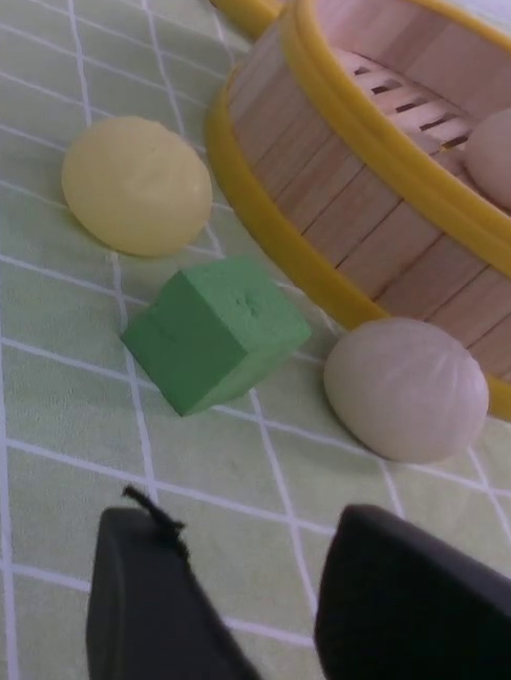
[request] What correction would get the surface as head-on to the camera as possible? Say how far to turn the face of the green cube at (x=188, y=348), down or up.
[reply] Turn it up by 14 degrees.
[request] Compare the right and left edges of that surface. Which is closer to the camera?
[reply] Right.
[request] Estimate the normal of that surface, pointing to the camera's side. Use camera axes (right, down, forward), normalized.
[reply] x=-0.52, y=0.19, z=-0.83
